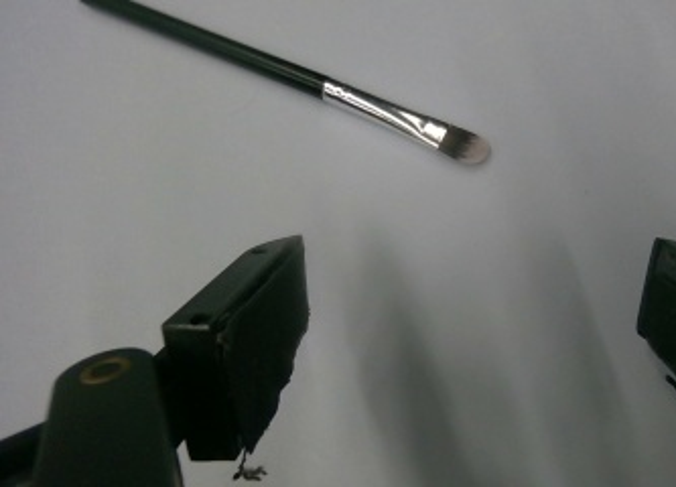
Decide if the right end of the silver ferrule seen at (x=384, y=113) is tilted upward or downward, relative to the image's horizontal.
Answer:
down
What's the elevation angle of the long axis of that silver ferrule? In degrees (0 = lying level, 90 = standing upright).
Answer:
2 degrees
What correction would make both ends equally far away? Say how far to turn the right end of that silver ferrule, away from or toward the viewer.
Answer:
turn it 19 degrees away from the viewer
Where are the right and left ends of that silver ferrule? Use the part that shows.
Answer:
(x=443, y=138) and (x=322, y=87)
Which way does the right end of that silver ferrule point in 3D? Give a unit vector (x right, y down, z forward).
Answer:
x=0.86, y=0.41, z=-0.30
